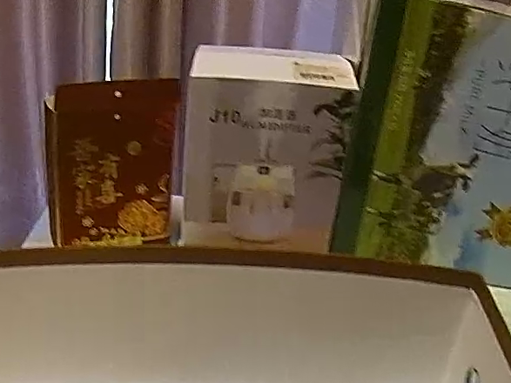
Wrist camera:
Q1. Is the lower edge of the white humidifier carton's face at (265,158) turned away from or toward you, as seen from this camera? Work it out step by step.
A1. Normal (right, down, forward): x=0.02, y=0.41, z=-0.91
Result: Away from me.

